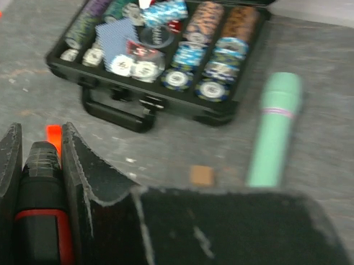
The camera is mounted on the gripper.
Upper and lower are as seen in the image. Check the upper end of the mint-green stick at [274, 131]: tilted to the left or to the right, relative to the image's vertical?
Right
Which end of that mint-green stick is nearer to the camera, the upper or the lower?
Lower
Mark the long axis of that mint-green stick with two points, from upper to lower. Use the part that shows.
[287, 72] and [261, 189]
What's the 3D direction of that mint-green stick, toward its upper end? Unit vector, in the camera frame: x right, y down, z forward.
x=0.29, y=-0.91, z=0.30
